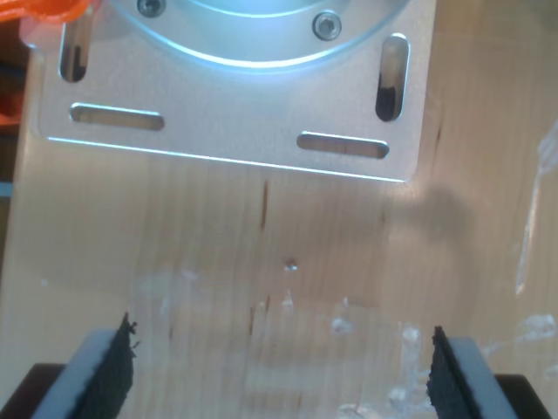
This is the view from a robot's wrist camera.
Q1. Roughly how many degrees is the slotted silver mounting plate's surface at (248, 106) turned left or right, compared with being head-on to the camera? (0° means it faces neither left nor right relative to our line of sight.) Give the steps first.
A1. Normal (right, down, forward): (0.00, 0.08, -1.00)
Result: Left by 3°.

